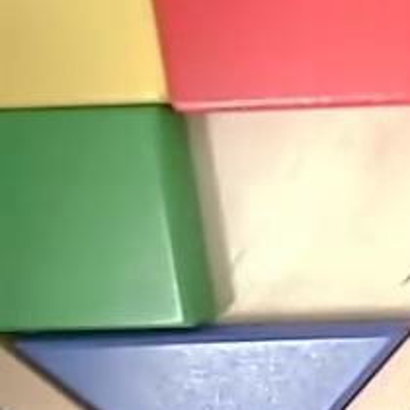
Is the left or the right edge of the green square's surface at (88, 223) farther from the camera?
Left.
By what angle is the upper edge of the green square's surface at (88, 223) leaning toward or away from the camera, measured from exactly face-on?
8° toward.
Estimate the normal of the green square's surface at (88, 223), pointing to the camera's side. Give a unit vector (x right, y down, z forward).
(-0.43, 0.09, -0.90)
